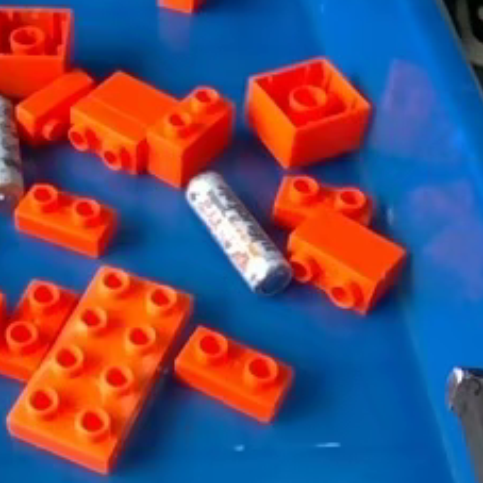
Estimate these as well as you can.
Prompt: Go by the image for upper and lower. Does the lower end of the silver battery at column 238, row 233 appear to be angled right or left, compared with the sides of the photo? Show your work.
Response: Ends: lower column 281, row 290; upper column 195, row 177
Result: right

